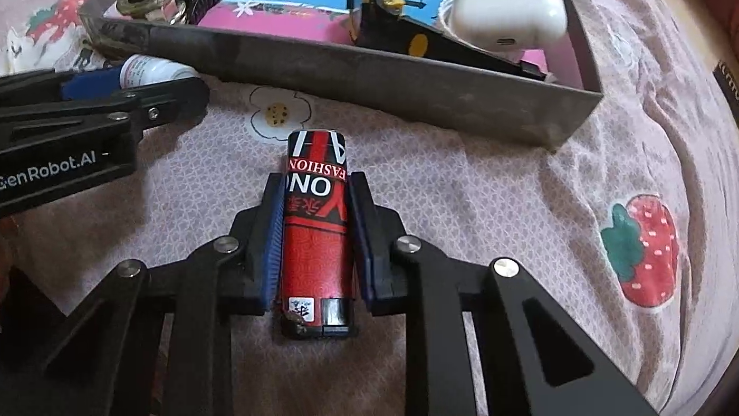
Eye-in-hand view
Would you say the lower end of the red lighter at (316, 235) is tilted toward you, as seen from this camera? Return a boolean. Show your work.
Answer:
Ends: lower (312, 339); upper (319, 130)
Axis, upper to lower (right, down, forward): [0.06, 0.90, -0.43]
Result: true
